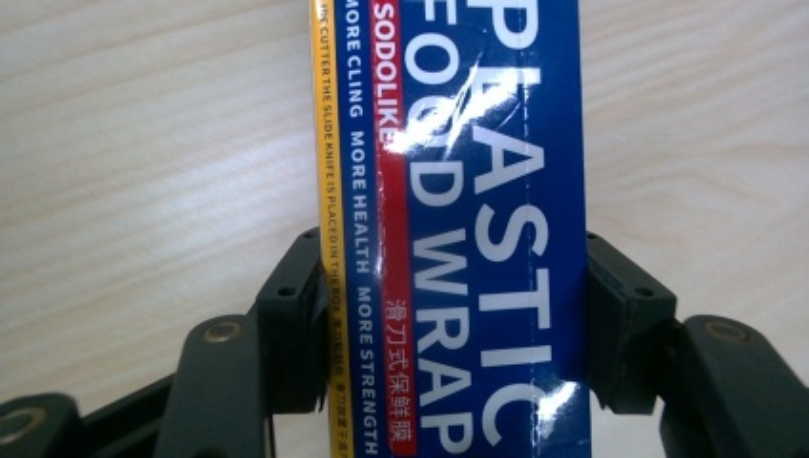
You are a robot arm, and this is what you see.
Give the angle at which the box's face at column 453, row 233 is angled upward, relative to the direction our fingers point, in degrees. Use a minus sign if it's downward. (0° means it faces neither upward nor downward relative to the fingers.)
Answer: 18
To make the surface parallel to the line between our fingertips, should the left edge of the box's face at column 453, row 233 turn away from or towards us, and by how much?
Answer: Turn it away from us by 3 deg
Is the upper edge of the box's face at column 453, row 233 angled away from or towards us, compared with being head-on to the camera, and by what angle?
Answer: Towards by 1 deg
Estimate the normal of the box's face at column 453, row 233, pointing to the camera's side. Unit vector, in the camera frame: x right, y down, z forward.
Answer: [0.05, 0.01, -1.00]
